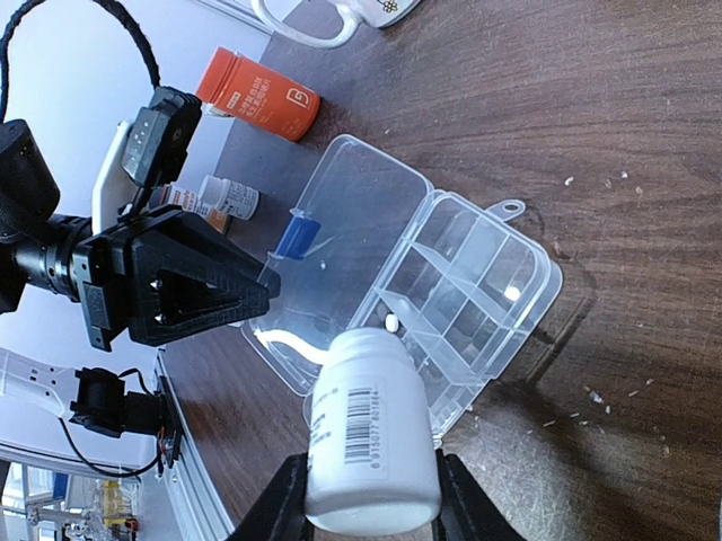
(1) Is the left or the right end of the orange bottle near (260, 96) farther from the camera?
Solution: the right end
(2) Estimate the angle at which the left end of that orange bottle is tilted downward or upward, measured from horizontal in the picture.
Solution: 26° upward
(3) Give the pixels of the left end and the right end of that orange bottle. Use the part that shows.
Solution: (206, 70) and (312, 123)
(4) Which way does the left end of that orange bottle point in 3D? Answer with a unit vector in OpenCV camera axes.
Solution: x=-0.77, y=-0.28, z=-0.56
